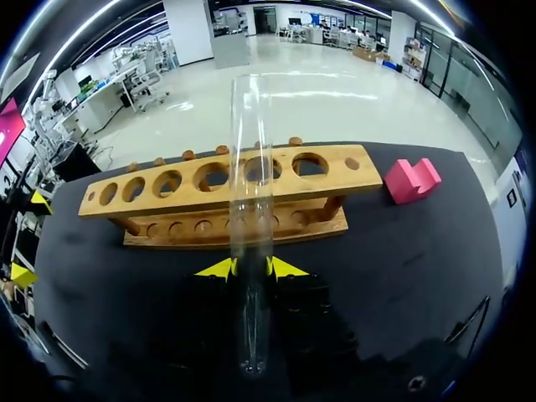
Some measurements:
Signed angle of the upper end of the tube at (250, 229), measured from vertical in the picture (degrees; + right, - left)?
0
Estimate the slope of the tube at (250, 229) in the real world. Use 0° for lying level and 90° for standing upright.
28°.
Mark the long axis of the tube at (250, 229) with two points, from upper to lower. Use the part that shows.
(251, 75) and (253, 378)
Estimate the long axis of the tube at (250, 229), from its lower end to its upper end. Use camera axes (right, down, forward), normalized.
(-0.01, -1.00, 0.06)
